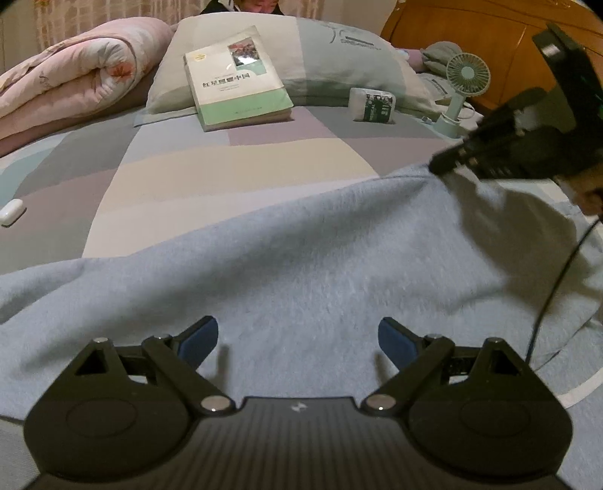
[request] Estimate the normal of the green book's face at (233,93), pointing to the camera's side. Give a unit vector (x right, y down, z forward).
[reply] x=0.18, y=-0.21, z=-0.96
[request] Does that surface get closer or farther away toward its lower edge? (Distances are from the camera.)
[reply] Closer
